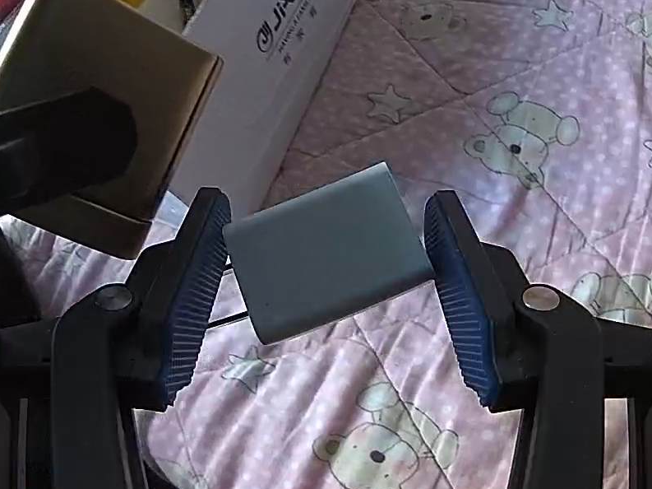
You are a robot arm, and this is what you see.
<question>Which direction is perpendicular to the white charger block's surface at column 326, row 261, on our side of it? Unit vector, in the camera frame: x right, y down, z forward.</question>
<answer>x=-0.11, y=-0.13, z=-0.98</answer>
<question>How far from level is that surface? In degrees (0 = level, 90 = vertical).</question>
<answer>19°.</answer>
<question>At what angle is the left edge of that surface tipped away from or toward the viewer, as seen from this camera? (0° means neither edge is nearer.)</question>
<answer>6° away from the viewer.</answer>
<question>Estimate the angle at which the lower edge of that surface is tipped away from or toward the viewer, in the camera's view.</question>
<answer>6° toward the viewer.</answer>
